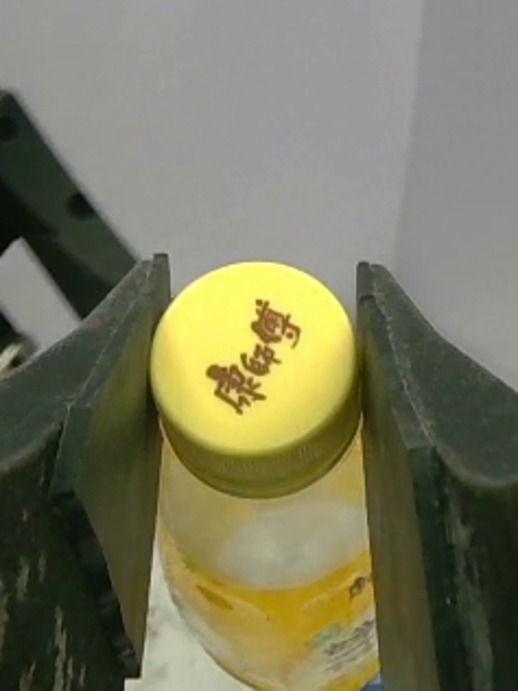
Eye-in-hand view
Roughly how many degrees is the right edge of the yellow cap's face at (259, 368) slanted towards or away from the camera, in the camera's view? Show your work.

Normal (right, down, forward): [-0.04, -0.38, -0.93]
Result: towards by 2°

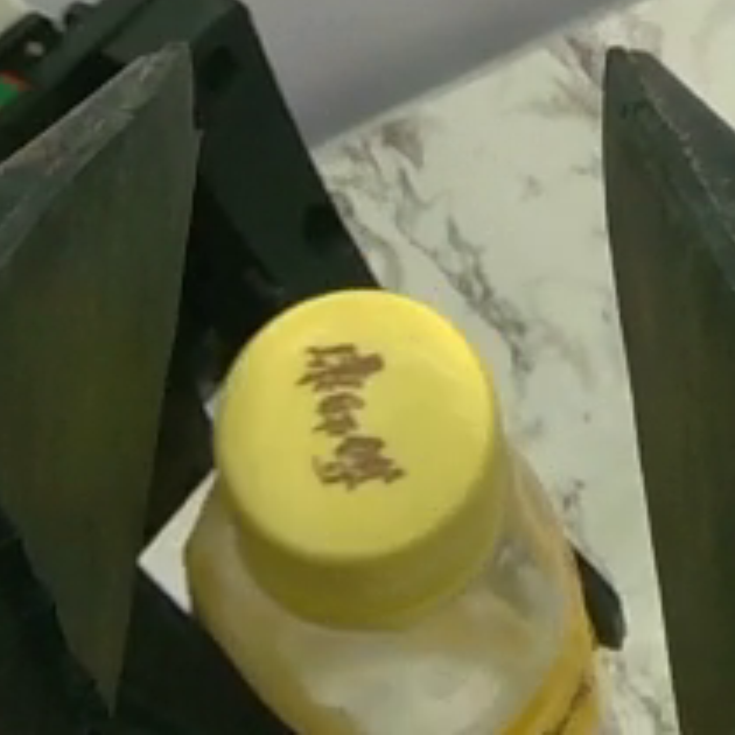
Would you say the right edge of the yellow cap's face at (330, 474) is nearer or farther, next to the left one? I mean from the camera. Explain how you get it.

Normal (right, down, forward): [-0.18, -0.20, -0.96]
Result: nearer

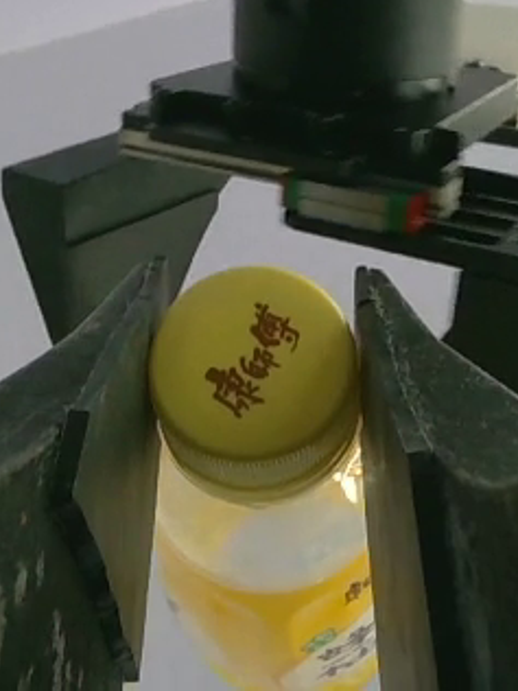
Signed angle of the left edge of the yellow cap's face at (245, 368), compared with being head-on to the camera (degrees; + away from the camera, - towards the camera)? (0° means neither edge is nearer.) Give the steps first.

Normal (right, down, forward): [-0.02, -0.26, -0.97]
Result: 2

